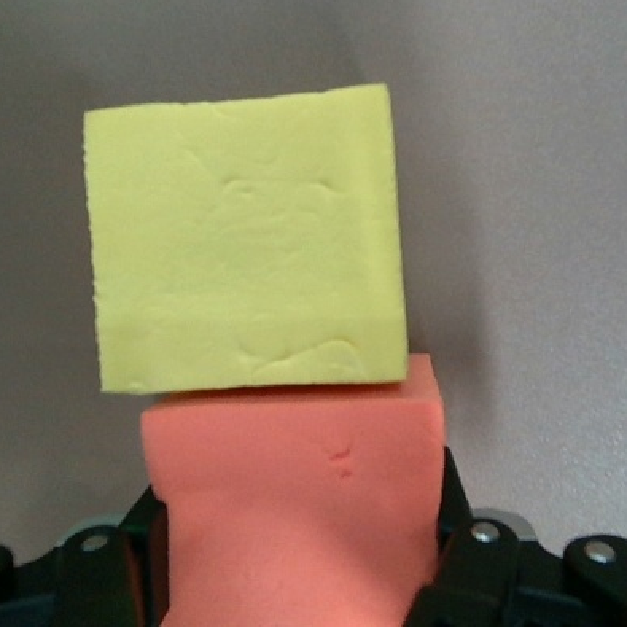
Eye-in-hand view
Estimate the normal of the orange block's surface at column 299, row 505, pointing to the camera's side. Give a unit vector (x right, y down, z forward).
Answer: [-0.10, 0.15, -0.98]
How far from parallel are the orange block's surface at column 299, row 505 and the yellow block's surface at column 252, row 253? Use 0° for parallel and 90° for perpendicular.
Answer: 4°
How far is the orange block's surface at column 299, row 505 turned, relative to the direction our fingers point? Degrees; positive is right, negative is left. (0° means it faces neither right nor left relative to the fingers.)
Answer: -3
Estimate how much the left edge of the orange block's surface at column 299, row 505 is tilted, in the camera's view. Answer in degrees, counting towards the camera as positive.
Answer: -7
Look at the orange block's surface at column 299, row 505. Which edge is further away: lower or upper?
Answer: the lower edge
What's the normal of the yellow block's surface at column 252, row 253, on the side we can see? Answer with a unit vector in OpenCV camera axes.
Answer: [-0.12, 0.09, -0.99]
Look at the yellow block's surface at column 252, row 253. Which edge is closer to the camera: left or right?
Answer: the right edge
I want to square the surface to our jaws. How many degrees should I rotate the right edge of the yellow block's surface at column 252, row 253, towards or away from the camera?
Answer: turn it away from the camera by 4°
